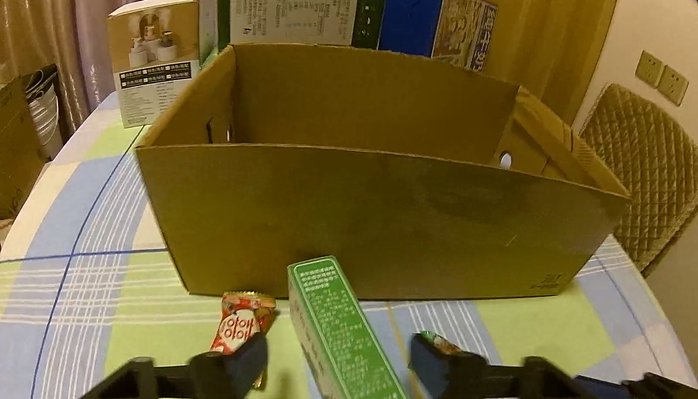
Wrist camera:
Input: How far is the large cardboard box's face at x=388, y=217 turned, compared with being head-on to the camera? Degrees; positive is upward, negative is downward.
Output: -45
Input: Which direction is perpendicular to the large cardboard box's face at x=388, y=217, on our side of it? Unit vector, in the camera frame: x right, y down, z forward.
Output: [0.07, 0.65, -0.75]
